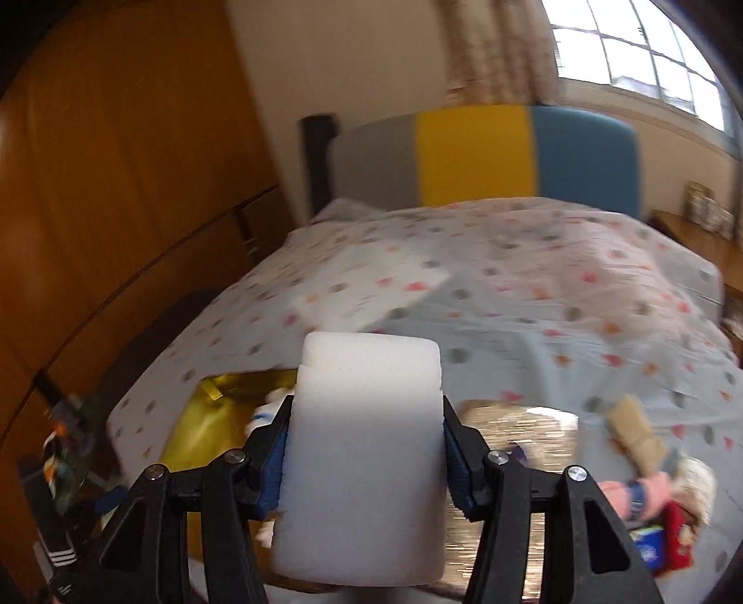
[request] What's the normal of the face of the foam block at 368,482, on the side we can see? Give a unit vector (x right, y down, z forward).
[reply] x=0.10, y=-0.66, z=-0.74
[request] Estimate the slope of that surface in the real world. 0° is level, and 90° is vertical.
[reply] 24°
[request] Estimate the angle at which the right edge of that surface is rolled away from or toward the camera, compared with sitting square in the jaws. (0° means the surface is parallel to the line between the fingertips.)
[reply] 5° away
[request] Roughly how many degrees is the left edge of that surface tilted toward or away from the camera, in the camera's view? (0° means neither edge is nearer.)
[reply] 6° toward
